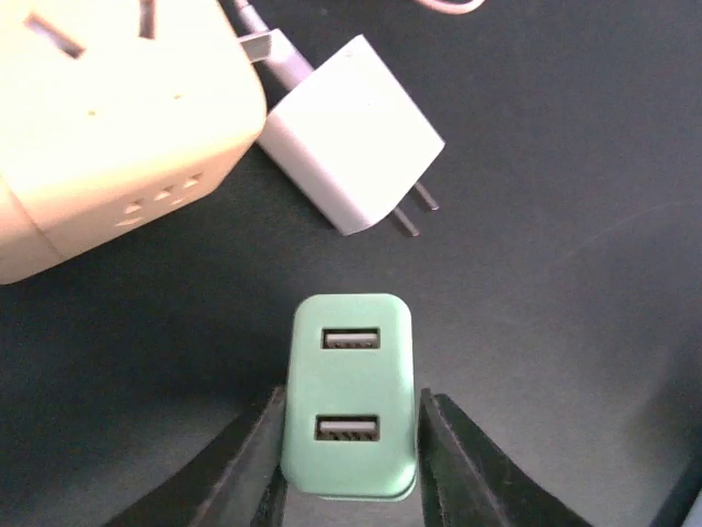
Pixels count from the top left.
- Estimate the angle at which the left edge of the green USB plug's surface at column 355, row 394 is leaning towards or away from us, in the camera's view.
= 2 degrees away
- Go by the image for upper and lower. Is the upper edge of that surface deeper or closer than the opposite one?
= Deeper
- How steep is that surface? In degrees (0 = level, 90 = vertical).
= 38 degrees
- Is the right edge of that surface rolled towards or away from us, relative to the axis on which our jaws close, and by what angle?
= 2 degrees towards
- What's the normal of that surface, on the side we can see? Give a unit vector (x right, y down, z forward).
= (-0.05, -0.49, -0.87)
